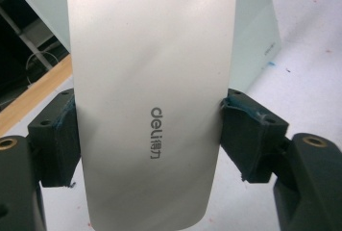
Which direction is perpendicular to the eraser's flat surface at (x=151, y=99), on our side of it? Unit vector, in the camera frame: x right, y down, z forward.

[0.24, 0.29, -0.93]

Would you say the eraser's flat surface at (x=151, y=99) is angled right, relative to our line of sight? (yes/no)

yes

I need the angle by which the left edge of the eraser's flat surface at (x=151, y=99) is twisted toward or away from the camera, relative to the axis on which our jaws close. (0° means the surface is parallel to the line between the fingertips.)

5 degrees toward the camera

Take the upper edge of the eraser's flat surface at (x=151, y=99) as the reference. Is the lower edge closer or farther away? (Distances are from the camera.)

farther away

